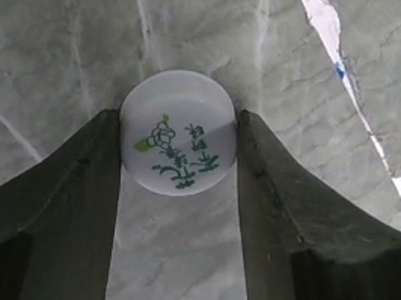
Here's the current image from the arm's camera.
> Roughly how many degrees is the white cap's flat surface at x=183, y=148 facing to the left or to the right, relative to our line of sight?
1° to the right
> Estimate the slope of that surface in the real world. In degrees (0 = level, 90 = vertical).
5°
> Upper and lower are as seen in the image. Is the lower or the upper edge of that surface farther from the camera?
the lower edge
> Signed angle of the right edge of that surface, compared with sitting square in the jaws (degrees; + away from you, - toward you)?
3
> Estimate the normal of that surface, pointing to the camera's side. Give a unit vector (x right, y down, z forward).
x=0.04, y=0.48, z=-0.87
